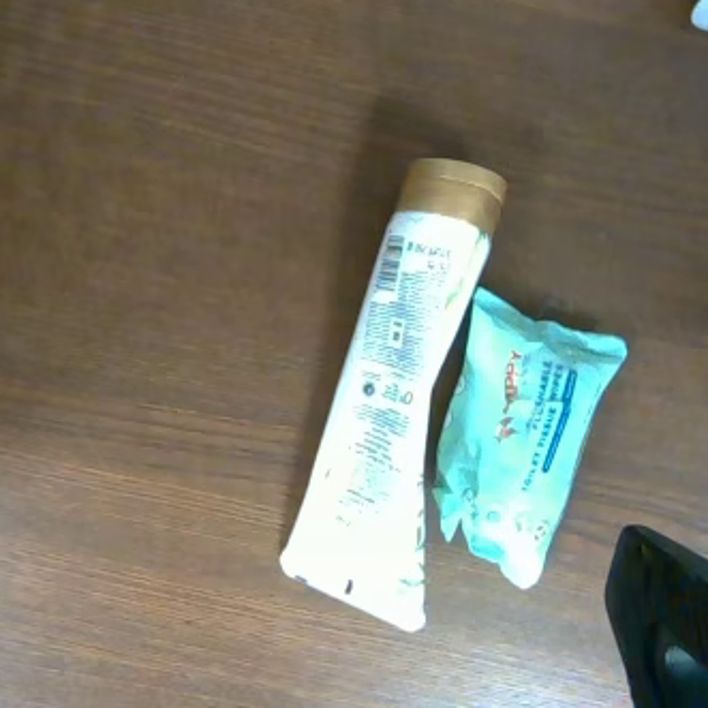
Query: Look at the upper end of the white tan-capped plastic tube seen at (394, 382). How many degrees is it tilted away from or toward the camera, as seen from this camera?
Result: 7 degrees toward
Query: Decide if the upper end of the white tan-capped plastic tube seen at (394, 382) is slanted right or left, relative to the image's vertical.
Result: right
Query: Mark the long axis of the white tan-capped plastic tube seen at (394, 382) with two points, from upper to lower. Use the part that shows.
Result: (450, 160) and (335, 607)
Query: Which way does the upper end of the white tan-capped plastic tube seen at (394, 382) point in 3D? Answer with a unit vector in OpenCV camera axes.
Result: x=0.24, y=-0.97, z=-0.09
